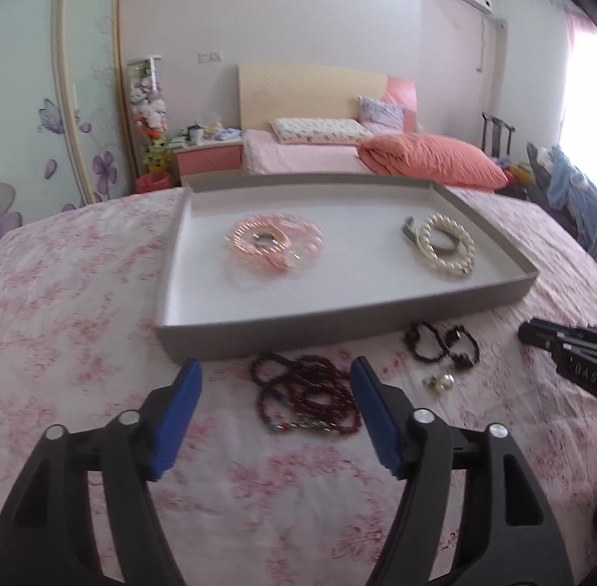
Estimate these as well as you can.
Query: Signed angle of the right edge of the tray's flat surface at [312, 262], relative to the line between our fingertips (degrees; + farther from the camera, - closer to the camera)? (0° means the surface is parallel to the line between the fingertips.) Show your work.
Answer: Normal (right, down, forward): x=0.07, y=-0.69, z=-0.72
Line between the fingertips: x=1.00, y=0.01, z=0.09
Result: 0
